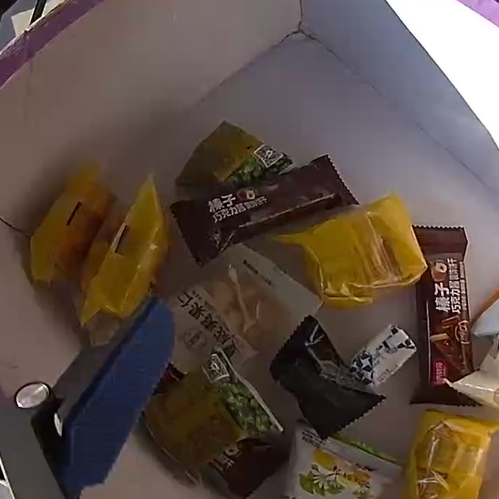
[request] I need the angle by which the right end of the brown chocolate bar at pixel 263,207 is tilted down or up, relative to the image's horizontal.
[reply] up by 21°
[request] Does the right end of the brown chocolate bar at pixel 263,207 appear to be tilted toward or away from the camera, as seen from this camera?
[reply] away
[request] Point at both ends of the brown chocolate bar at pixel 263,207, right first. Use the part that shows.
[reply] 347,175 and 180,238
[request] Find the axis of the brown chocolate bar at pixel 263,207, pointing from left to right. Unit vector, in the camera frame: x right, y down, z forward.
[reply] [0.88, -0.37, 0.30]
